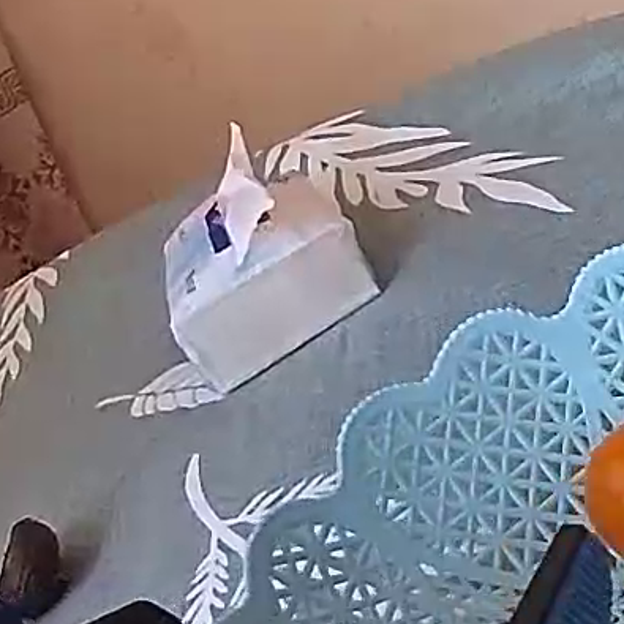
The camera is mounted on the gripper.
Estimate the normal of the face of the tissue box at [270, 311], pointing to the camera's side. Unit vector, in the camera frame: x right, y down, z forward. (0.15, 0.30, -0.94)
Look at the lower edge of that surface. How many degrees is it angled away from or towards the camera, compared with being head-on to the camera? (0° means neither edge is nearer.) 17° away from the camera.
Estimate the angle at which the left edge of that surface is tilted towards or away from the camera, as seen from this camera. 7° towards the camera.
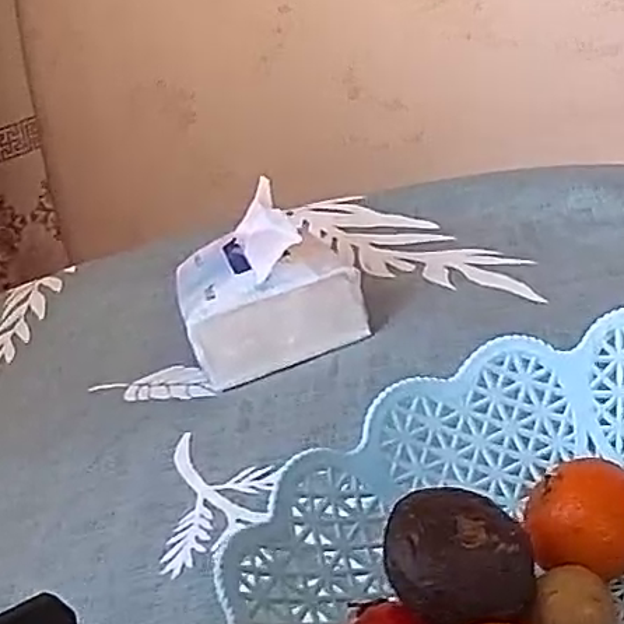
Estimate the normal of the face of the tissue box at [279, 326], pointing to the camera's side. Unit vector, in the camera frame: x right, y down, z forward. (0.17, 0.20, -0.96)
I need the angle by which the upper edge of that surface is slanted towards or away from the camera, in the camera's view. 13° towards the camera.
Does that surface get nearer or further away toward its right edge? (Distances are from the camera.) Further away.
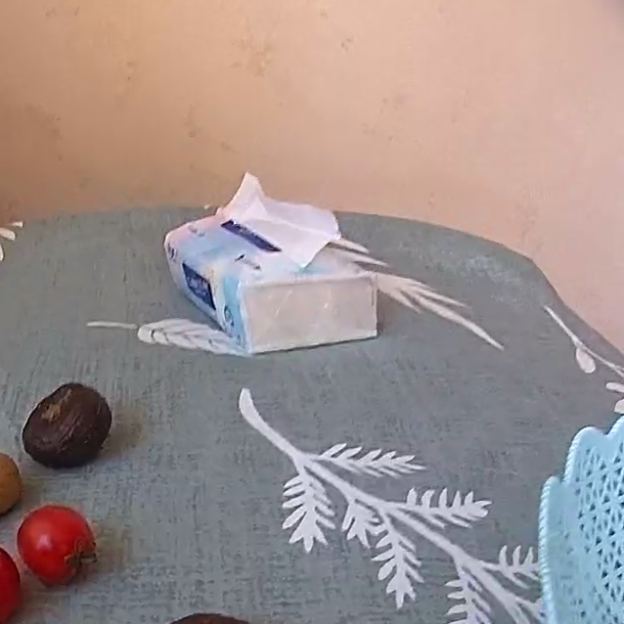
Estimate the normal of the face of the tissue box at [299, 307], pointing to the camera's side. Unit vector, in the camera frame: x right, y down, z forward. (0.48, 0.29, -0.83)
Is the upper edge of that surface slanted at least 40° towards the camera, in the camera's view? No.
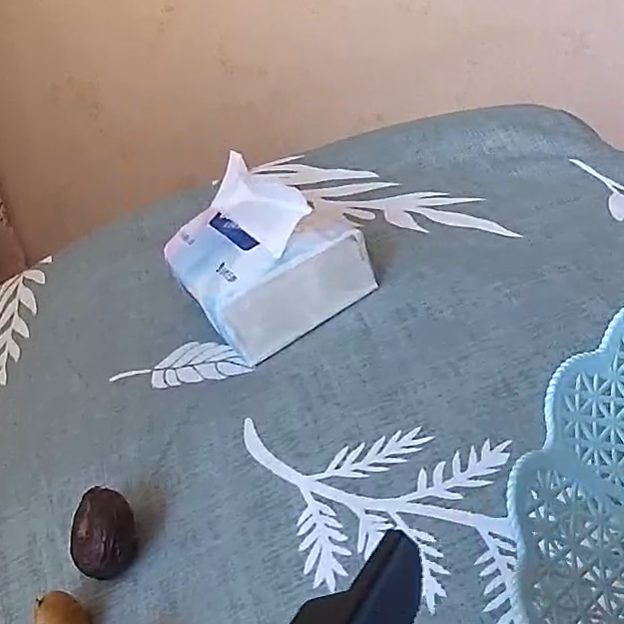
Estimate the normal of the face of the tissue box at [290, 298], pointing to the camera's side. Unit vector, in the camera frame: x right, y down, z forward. (0.45, 0.31, -0.84)
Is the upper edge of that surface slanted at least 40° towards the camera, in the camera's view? No.
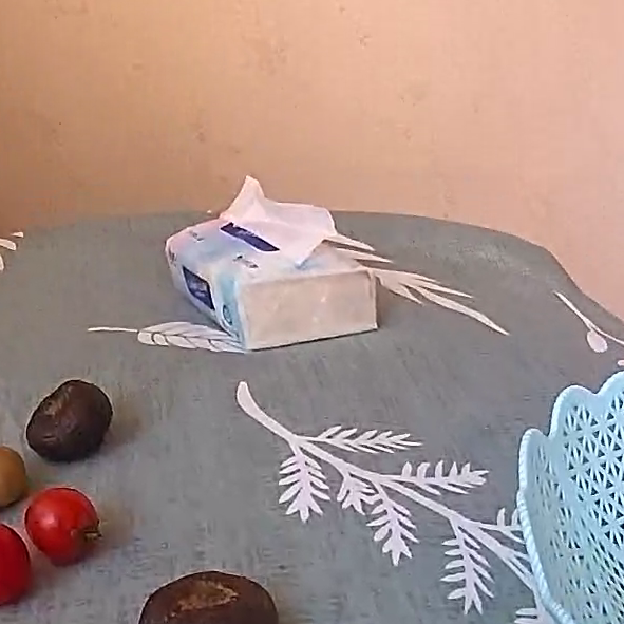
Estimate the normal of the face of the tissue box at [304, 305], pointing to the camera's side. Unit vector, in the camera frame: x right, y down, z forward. (0.46, 0.24, -0.85)
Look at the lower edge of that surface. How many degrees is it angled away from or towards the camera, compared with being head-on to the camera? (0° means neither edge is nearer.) 15° away from the camera.
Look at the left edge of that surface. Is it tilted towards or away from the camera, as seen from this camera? Towards the camera.
